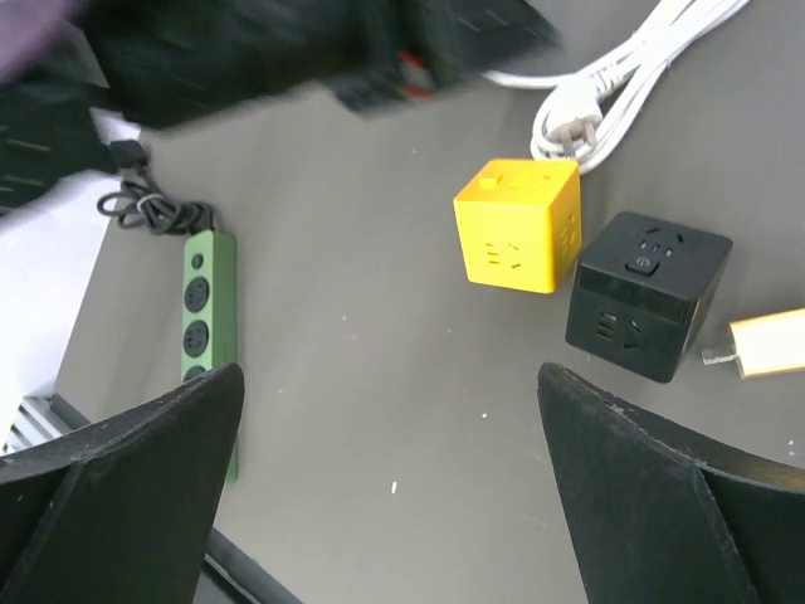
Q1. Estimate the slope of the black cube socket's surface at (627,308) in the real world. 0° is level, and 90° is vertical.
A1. 46°

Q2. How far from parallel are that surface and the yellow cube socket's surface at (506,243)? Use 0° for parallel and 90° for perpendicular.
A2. 12°

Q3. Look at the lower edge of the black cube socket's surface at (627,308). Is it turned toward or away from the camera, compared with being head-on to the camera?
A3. away from the camera

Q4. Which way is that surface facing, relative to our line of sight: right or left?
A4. left

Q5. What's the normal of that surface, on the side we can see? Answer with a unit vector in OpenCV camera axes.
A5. (-0.65, 0.52, -0.55)

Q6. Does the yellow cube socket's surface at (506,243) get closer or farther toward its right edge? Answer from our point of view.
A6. closer

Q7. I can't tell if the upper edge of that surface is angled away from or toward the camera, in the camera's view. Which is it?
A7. toward the camera

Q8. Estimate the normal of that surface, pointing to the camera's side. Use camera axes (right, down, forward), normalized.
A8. (-0.49, 0.60, -0.63)

